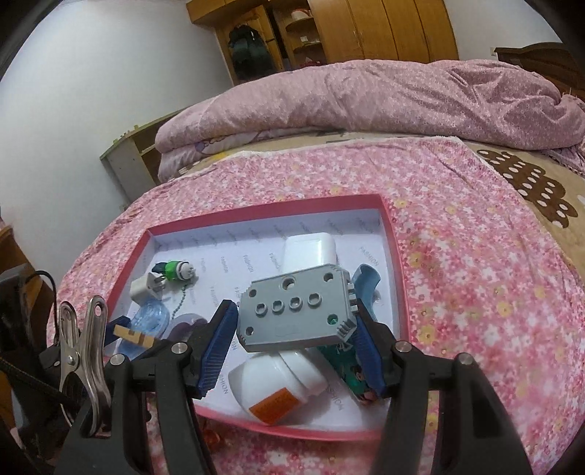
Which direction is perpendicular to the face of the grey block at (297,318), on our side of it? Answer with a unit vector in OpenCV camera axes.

(-0.35, -0.59, -0.73)

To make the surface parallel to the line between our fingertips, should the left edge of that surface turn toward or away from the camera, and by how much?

turn it 20° toward the camera

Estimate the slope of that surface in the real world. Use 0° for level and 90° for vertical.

14°

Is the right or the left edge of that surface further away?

left

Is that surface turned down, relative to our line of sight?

no

